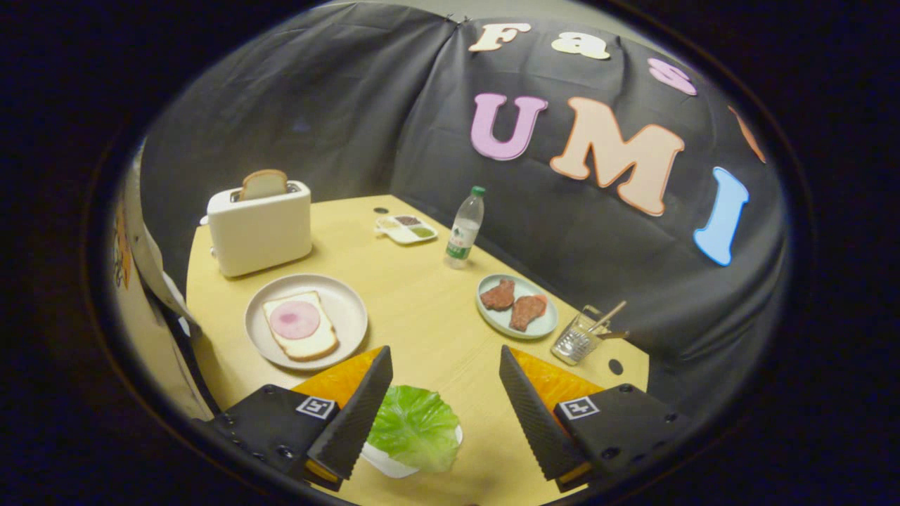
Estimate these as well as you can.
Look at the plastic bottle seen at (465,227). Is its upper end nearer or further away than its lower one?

Nearer

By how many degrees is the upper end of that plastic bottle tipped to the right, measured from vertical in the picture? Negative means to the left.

19

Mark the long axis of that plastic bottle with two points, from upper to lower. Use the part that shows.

(479,186) and (451,267)

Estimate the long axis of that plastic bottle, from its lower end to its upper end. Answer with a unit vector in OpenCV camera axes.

[0.25, -0.88, -0.41]

